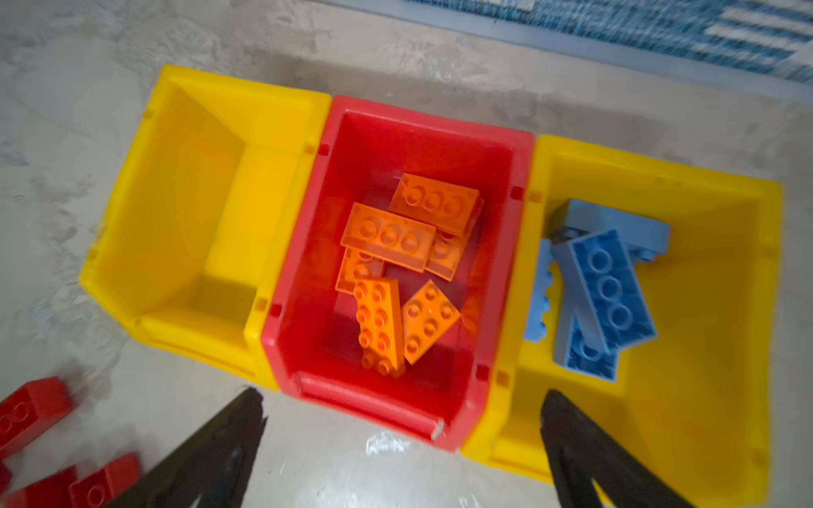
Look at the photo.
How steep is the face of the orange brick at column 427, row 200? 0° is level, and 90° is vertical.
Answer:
18 deg
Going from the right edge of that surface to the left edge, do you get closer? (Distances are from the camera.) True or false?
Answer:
false
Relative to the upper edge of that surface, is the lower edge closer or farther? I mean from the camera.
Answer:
closer
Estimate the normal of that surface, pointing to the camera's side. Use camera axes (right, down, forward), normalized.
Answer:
x=-0.37, y=-0.22, z=-0.90
